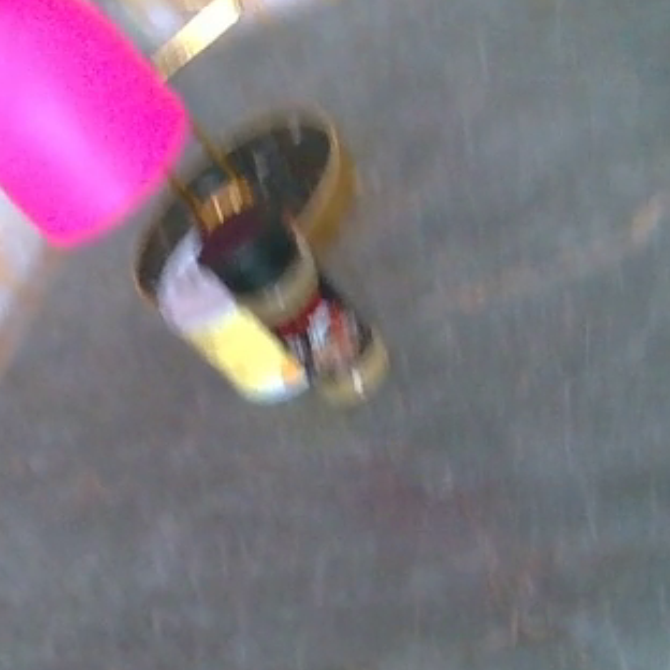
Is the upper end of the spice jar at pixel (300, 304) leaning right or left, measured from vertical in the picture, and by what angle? 39 degrees left
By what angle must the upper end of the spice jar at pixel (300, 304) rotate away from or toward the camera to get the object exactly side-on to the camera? turn it 35 degrees away from the camera
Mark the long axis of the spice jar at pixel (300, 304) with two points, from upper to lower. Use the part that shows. (228, 216) and (372, 392)
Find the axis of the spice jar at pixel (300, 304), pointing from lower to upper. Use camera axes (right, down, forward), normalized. (-0.50, -0.63, -0.60)
